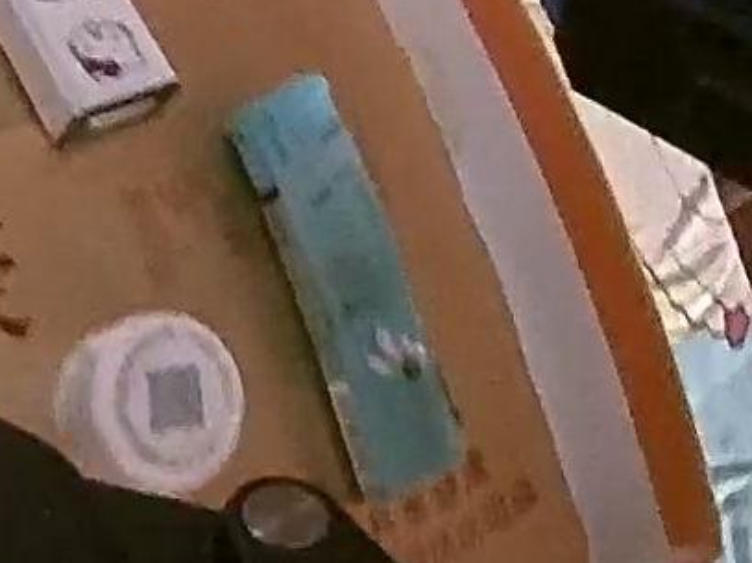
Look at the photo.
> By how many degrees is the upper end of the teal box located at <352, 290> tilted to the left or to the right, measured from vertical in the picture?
20° left
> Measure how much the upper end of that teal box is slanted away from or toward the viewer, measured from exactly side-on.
1° away
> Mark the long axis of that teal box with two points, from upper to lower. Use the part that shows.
<273, 89> and <417, 493>
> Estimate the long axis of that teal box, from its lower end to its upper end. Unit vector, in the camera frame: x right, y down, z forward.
x=-0.39, y=-0.92, z=0.01
